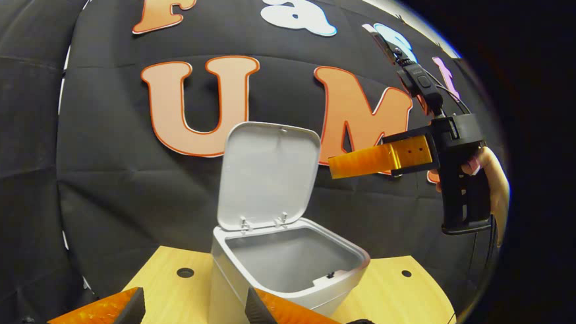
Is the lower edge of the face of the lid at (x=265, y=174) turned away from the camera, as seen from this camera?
Yes
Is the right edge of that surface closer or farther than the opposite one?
Farther
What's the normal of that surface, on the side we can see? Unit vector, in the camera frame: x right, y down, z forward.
x=0.60, y=0.27, z=-0.75
